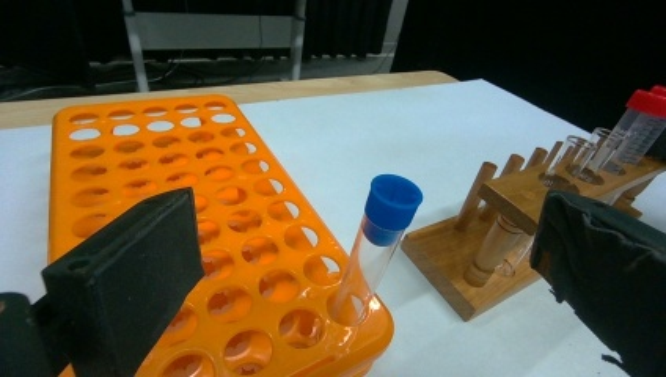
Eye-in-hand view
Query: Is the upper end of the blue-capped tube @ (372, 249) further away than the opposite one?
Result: no
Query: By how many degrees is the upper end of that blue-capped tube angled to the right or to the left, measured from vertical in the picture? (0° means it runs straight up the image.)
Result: 23° right
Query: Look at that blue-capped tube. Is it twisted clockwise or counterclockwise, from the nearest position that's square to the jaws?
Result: CW
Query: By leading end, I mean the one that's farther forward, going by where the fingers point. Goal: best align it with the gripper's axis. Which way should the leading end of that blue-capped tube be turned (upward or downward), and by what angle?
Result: turn it 67° up
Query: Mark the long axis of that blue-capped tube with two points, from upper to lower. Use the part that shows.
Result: (403, 178) and (341, 324)
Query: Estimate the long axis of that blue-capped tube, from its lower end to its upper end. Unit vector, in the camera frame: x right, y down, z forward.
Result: [0.19, -0.74, -0.64]
